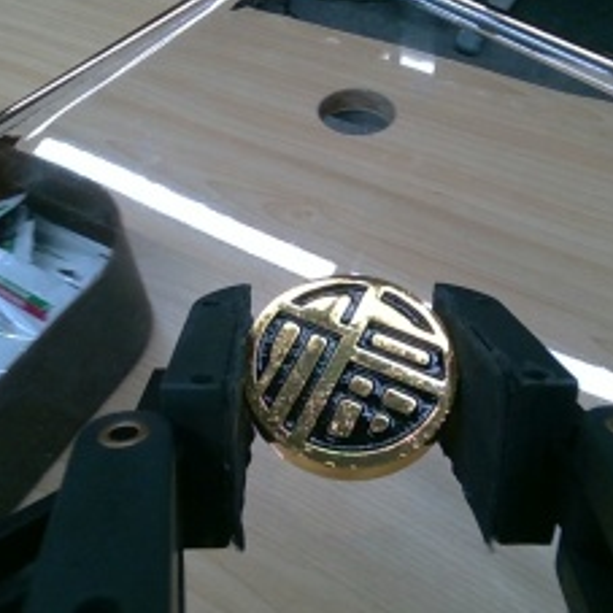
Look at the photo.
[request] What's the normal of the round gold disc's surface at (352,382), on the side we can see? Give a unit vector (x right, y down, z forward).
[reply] x=-0.06, y=-0.50, z=-0.86
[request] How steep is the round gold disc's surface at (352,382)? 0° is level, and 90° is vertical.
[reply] 7 degrees
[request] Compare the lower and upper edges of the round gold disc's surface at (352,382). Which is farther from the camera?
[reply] the upper edge
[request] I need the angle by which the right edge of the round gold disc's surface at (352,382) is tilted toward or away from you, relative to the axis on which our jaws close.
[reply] 5 degrees toward me
